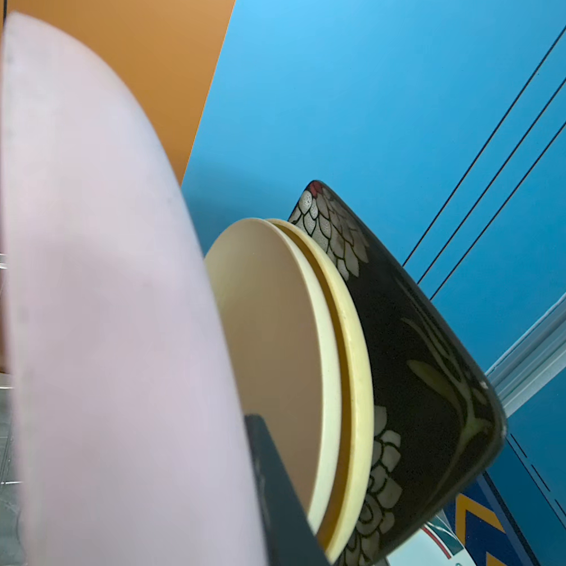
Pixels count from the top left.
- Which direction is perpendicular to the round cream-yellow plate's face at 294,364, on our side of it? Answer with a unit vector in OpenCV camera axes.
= [-0.84, -0.14, -0.53]
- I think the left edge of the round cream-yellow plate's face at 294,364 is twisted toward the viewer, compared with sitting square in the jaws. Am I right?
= no
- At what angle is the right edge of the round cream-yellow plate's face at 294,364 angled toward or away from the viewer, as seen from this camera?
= toward by 56 deg
